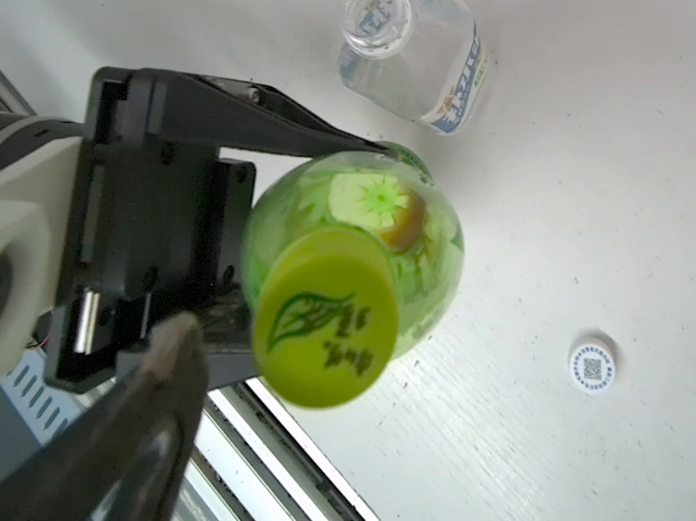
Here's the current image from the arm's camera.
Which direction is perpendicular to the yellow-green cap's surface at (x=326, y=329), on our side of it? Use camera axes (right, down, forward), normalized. [-0.03, 0.31, -0.95]
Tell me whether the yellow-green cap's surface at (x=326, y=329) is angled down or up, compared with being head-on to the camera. down
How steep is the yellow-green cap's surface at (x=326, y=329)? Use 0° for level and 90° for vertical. 22 degrees
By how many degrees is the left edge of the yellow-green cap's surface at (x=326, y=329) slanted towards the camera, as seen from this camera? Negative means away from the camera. -4
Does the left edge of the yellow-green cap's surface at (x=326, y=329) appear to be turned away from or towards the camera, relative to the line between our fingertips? towards
